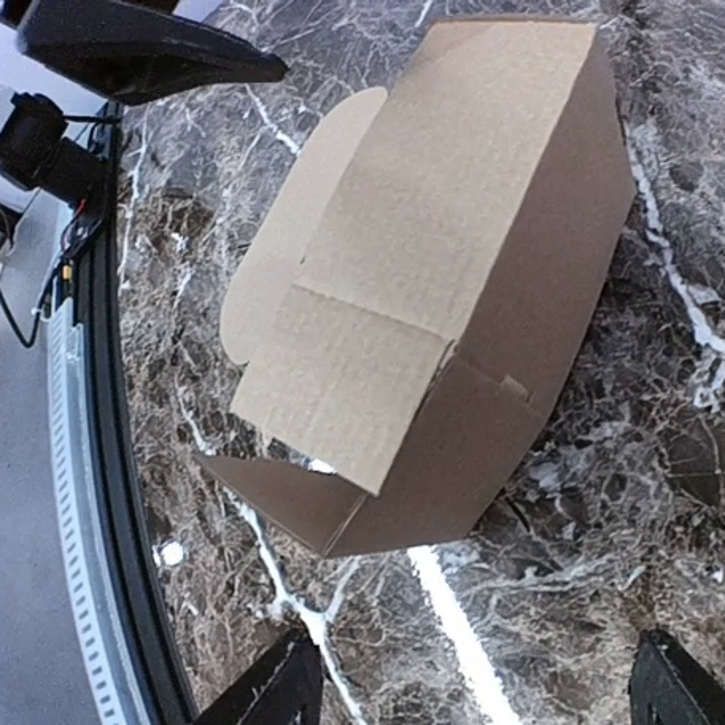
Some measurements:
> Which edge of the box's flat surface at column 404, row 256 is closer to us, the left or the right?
the right edge
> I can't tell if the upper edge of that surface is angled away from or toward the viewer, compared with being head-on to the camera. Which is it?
away from the viewer
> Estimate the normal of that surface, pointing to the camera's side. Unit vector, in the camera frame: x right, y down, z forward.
[-0.52, -0.26, -0.81]
